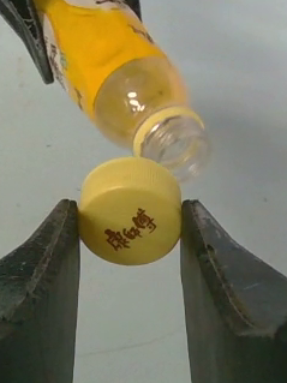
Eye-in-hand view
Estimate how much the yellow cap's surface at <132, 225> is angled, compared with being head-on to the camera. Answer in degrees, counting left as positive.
1
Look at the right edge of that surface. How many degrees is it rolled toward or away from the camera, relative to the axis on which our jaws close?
0 degrees
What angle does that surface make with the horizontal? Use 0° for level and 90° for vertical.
54 degrees
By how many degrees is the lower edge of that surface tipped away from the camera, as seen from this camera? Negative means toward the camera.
33
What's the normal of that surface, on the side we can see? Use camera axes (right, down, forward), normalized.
x=0.01, y=0.49, z=-0.87
